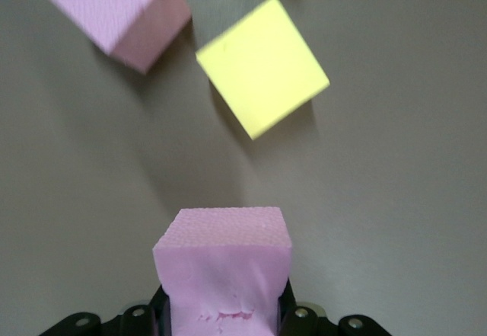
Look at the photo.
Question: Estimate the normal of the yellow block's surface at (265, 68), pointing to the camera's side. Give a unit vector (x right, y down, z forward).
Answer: [-0.03, 0.09, -1.00]

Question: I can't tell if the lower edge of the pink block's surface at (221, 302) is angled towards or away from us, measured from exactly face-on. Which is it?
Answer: away

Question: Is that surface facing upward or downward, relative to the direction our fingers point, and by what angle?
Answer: down by 7 degrees

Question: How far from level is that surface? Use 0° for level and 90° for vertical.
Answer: 3 degrees

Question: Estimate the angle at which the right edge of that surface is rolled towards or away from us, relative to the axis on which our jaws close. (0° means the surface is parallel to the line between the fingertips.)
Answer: away by 2 degrees

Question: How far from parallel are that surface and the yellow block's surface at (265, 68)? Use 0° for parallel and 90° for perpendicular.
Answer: 4 degrees

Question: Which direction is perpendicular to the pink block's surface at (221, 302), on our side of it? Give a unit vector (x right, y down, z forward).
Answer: [0.02, 0.15, -0.99]

